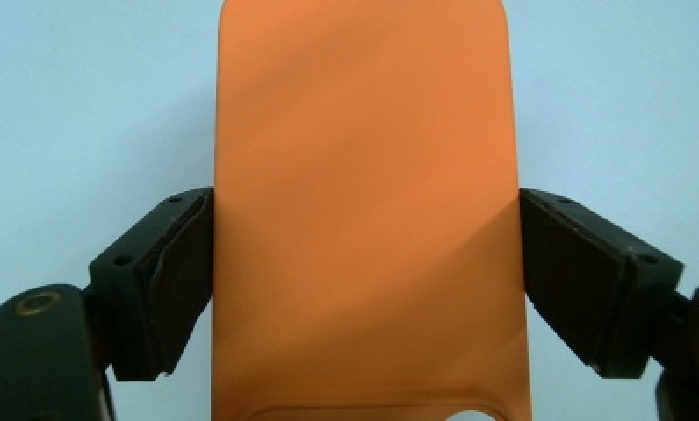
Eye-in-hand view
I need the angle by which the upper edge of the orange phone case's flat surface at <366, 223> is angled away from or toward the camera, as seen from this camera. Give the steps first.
Normal (right, down, forward): (0.05, -0.09, -1.00)
Result: 3 deg away
